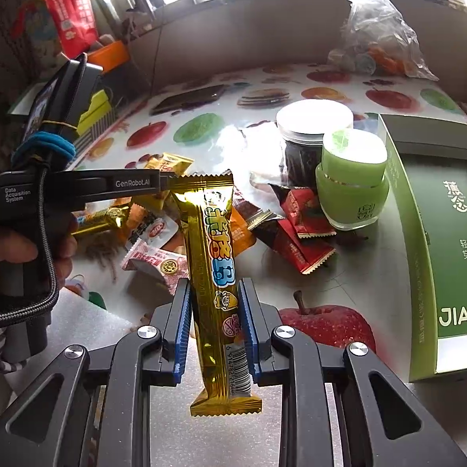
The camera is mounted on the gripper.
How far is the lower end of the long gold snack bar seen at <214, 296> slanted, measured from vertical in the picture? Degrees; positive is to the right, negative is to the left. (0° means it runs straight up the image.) 7
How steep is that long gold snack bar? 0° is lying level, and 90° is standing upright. 23°
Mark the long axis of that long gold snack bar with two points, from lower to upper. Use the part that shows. <229, 416> and <199, 174>
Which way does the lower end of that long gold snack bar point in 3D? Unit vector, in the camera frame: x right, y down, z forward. [0.15, 0.95, -0.28]
